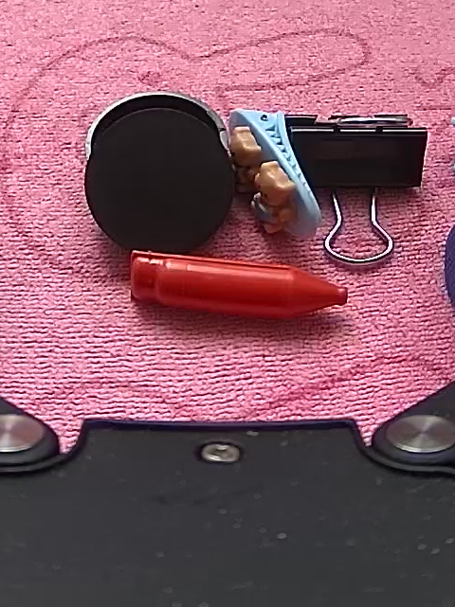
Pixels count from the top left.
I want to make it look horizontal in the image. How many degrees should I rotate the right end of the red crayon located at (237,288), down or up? turn it up by 5 degrees
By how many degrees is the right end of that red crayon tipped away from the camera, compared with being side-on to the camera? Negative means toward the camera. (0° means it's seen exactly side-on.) -2
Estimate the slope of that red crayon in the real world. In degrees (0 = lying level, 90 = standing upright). 0 degrees
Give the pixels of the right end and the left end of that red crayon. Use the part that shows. (347,296) and (128,277)
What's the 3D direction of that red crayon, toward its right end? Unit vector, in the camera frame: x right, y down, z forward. x=0.99, y=0.10, z=-0.04
